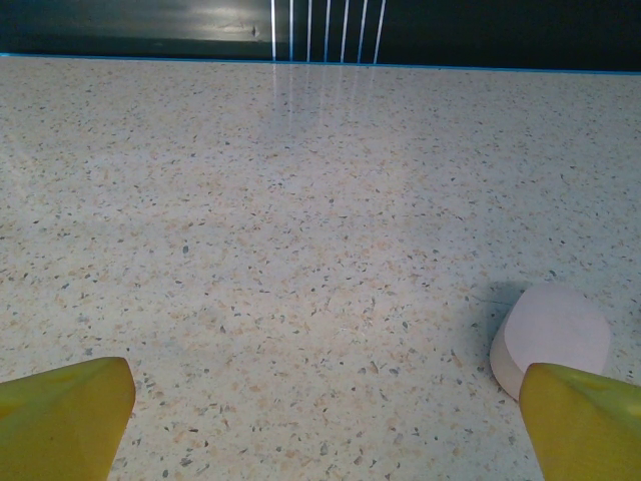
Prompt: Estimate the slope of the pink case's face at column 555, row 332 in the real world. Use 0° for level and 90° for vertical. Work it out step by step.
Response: Normal (right, down, forward): [0.06, -0.67, -0.74]
Up: [0.06, -0.67, -0.74]
Result: 0°

